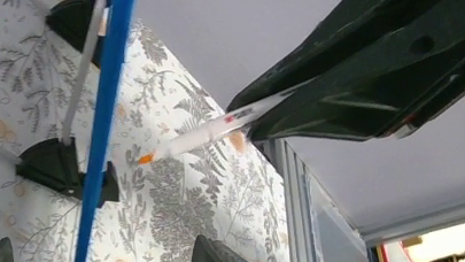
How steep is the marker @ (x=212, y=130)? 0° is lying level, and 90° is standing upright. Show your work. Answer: Ends: right (x=291, y=94); left (x=138, y=164)
Axis, left to right (right, down, forward): [0.83, -0.38, 0.41]
Up: [0.84, -0.39, -0.37]
Result: 44 degrees
